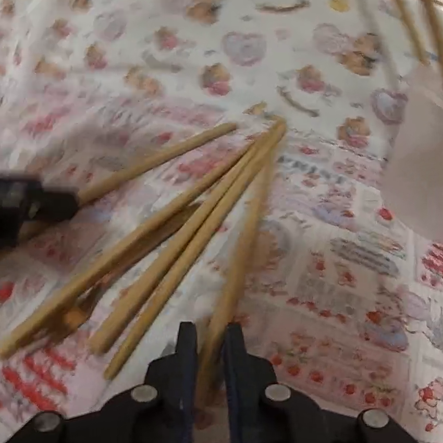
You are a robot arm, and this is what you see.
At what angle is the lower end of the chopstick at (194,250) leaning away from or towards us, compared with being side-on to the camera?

45° towards

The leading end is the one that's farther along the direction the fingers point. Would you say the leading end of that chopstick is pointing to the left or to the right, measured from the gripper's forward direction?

right

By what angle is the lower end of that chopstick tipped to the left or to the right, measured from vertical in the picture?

35° left

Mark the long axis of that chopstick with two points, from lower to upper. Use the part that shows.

(105,377) and (284,123)

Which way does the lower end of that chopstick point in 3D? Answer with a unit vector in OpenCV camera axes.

[-0.43, 0.62, -0.66]

